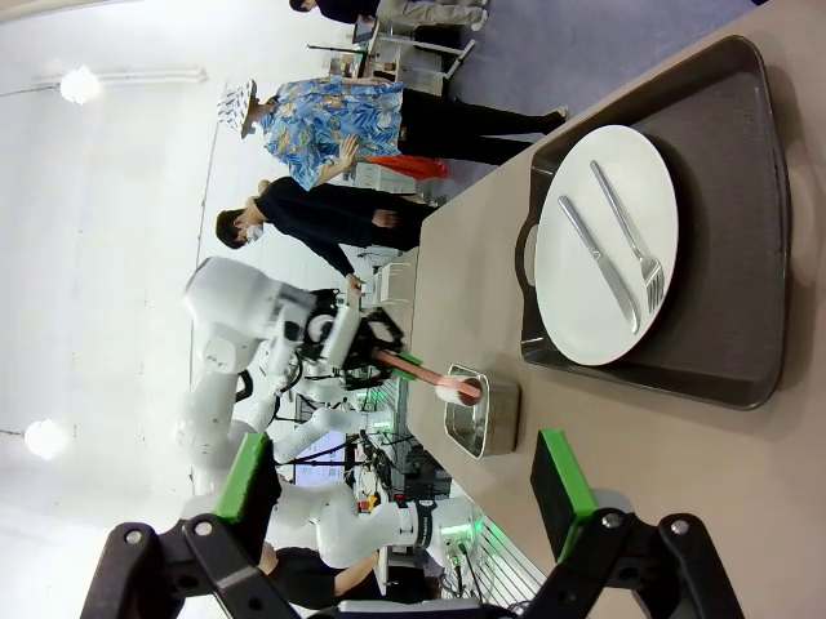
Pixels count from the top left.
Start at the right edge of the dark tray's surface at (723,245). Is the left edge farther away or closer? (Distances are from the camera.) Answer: farther away
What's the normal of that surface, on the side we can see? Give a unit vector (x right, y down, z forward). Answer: (-0.95, -0.07, -0.32)
